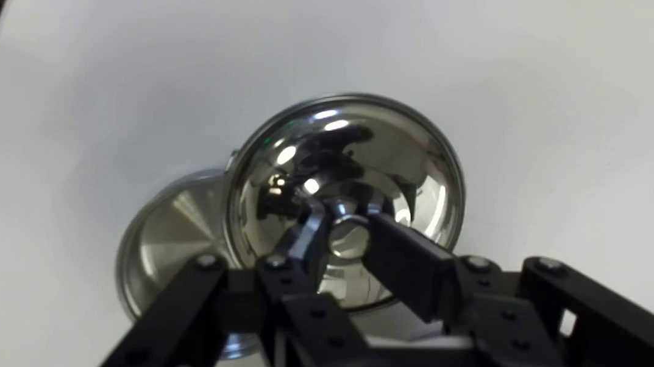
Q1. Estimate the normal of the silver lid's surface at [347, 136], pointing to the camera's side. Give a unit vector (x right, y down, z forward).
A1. (0.14, 0.21, -0.97)

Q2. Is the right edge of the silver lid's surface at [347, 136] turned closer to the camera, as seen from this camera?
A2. no

